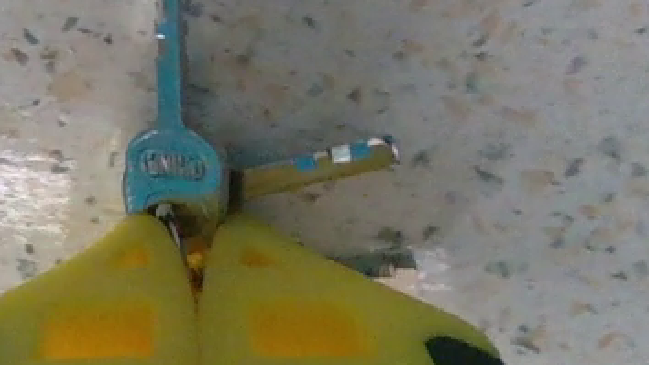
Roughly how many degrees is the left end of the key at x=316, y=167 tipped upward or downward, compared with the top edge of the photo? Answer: 14 deg down
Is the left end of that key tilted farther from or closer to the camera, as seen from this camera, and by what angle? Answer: 0 deg
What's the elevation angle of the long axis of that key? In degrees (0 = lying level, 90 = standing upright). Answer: 3 deg
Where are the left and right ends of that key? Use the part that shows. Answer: x=238, y=187 and x=397, y=148
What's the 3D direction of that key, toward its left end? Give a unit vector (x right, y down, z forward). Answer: [-0.97, 0.25, 0.00]
